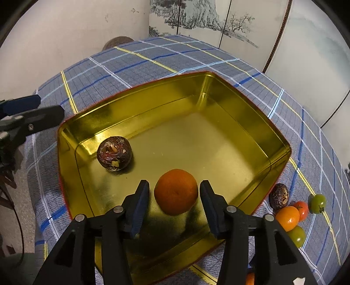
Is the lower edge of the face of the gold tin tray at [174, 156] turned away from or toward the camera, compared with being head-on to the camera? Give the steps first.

Normal (right, down, forward): (0.09, -0.53, -0.84)
Result: toward

